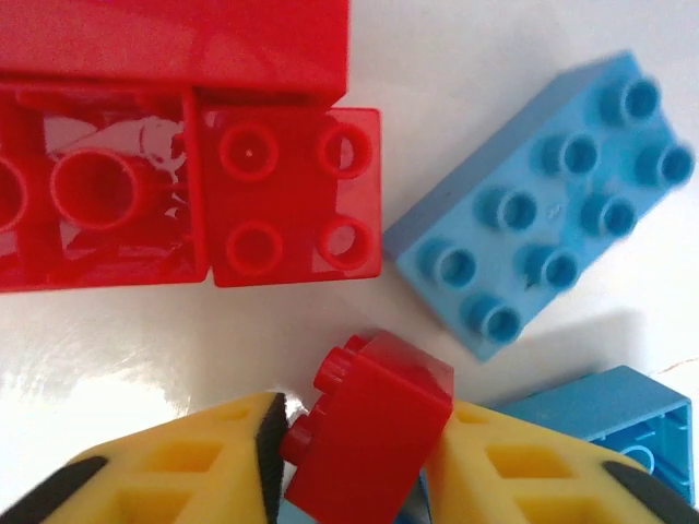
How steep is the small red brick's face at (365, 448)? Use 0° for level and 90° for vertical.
21 degrees.
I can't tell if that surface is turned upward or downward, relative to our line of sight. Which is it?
Down.
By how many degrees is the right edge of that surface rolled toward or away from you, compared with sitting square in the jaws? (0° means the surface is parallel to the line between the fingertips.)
7 degrees toward.
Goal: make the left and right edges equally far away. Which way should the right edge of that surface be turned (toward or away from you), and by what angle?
Turn it 6 degrees away from me.
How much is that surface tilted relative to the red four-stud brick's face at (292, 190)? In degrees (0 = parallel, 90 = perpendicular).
23 degrees.
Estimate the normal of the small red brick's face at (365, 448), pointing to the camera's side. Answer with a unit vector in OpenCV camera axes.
[-0.13, 0.09, -0.99]
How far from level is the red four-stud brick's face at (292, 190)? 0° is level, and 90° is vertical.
3 degrees.
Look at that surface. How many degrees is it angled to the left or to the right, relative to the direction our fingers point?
16 degrees right.
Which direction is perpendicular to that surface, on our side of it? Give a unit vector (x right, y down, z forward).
[0.26, 0.19, -0.95]
